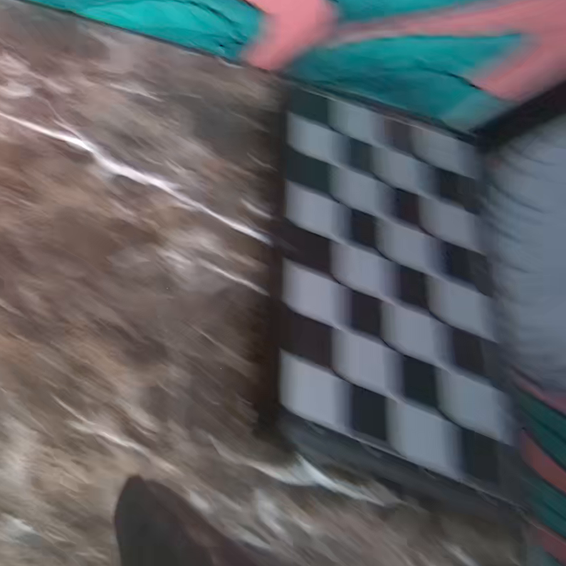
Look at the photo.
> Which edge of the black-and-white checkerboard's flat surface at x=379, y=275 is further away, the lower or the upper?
The upper edge
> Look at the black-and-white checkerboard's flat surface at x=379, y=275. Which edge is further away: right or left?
The right edge
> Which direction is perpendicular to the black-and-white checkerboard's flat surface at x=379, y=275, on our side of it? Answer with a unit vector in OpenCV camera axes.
[0.63, -0.34, -0.70]
